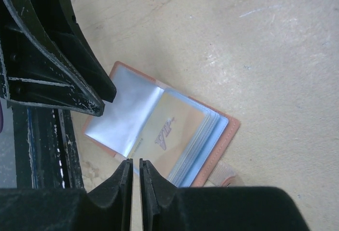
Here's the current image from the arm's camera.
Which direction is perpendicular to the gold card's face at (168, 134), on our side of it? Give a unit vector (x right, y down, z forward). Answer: x=-0.46, y=-0.20, z=-0.86
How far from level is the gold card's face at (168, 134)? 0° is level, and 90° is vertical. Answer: 5°
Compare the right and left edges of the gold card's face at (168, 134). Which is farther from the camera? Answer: left
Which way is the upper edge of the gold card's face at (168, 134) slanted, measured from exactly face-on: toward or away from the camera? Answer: away
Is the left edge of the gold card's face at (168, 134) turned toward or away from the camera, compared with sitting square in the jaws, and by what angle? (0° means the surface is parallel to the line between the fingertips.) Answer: away by 36°
